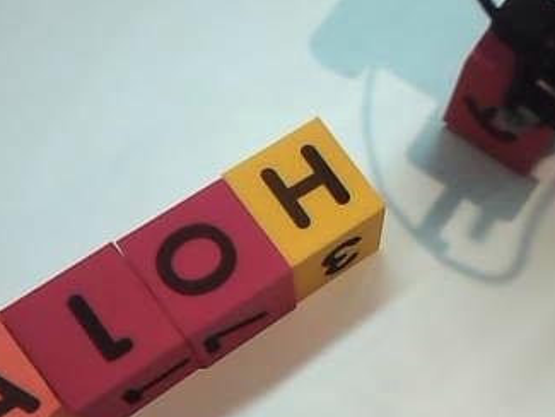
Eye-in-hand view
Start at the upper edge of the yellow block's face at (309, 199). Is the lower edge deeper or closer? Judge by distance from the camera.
Closer

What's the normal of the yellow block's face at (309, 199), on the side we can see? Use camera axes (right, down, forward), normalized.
[-0.03, -0.41, -0.91]

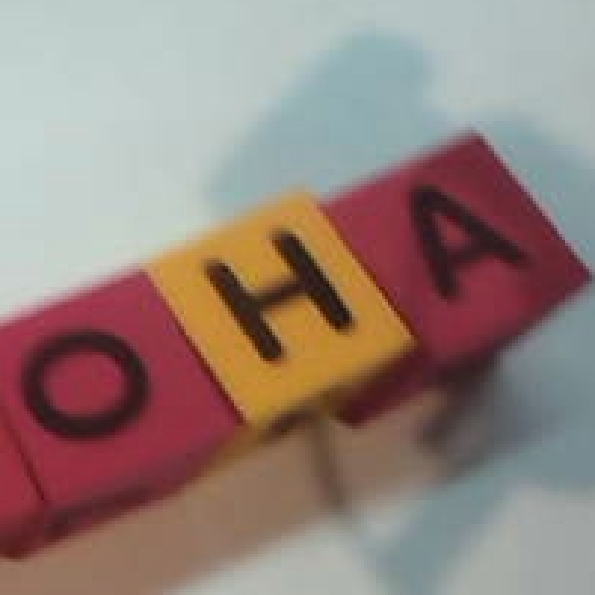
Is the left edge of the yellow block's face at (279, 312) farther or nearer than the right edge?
Nearer

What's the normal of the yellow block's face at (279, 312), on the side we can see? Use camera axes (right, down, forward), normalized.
[0.29, -0.46, -0.84]

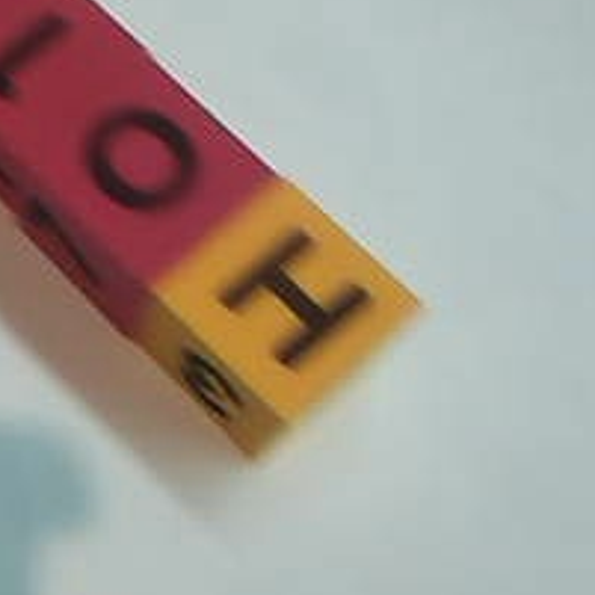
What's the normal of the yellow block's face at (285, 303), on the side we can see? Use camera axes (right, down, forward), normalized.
[0.20, -0.26, -0.94]

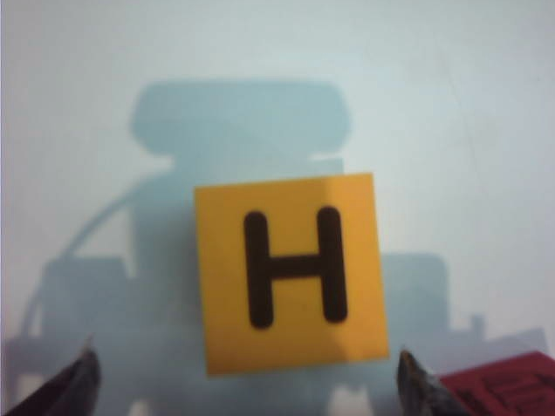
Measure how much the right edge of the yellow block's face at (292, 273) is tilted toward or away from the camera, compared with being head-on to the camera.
3° away

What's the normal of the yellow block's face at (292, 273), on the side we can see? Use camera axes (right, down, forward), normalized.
[0.01, -0.04, -1.00]

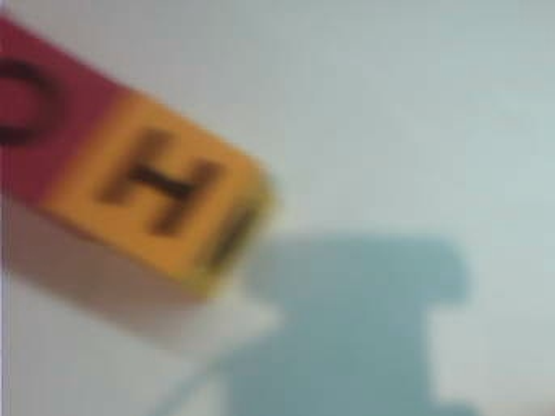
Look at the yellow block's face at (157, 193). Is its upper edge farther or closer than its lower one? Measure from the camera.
Farther

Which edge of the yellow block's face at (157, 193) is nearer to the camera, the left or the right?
Right

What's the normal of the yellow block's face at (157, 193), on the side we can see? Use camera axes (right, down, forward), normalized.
[-0.13, -0.29, -0.95]

